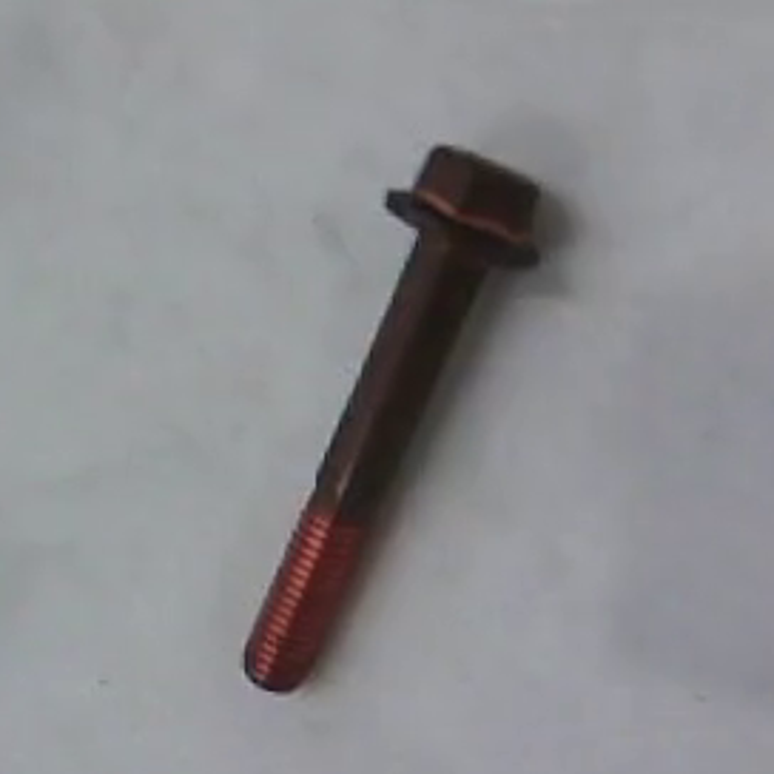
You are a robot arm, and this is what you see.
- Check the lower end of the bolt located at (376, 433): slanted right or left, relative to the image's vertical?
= Left
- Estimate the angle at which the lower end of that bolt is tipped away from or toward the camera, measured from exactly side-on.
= 10 degrees away
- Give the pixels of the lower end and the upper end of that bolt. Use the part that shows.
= (267, 690) and (492, 161)
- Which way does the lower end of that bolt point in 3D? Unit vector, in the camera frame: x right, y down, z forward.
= [-0.38, 0.91, 0.14]
